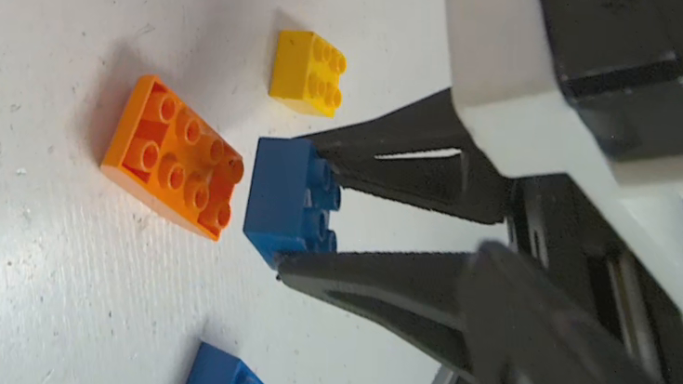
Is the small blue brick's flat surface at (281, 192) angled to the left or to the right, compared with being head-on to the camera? Left.
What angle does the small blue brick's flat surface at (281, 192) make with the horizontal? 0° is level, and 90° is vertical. 82°.
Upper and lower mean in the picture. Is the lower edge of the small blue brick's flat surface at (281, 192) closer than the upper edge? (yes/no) Yes.
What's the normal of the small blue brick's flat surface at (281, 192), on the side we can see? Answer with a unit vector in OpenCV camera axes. [-0.27, -0.23, -0.94]
